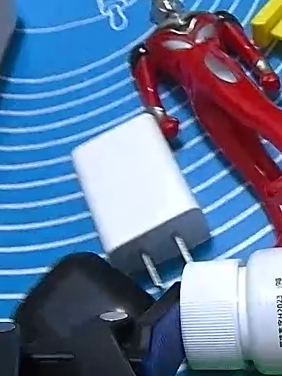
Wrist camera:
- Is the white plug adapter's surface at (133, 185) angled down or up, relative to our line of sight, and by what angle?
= 31° up
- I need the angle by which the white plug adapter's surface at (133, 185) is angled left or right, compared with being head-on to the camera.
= 22° left
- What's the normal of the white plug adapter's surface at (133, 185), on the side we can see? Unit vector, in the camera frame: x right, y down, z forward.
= [-0.32, -0.47, -0.82]
